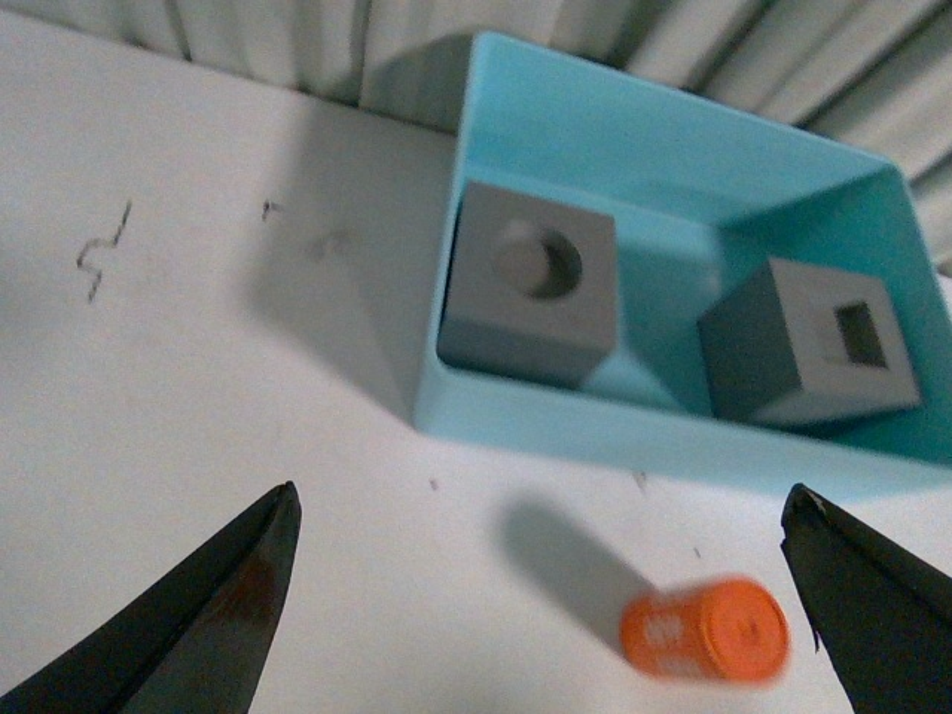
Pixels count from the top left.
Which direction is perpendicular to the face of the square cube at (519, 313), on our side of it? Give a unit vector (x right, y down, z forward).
[0.22, -0.44, -0.87]
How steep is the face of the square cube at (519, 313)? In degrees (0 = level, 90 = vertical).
1 degree
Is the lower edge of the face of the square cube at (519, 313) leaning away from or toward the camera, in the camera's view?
toward
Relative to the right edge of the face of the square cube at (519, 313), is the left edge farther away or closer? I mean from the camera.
closer
